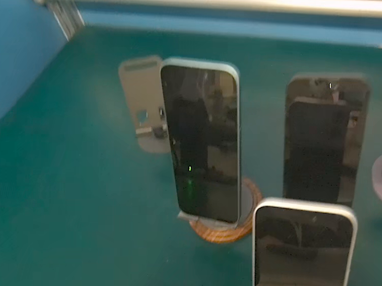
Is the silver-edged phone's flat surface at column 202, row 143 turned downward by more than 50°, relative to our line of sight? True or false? False.
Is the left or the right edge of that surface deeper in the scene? Left.
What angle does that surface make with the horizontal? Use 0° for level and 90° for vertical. 70°.
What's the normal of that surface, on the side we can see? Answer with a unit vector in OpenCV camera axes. [-0.41, 0.41, -0.82]
